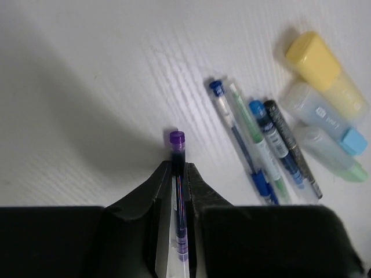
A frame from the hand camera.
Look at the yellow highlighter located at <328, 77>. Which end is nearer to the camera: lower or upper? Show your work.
Ends: lower <363, 118>; upper <295, 39>
Axis, upper to lower (right, down, forward): x=0.77, y=0.34, z=0.54
Result: Upper.
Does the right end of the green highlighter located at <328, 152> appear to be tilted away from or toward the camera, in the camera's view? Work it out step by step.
Ends: right <363, 182>; left <297, 127>
Axis, left to right (right, down, forward): x=0.77, y=0.42, z=0.48
Result: Away.
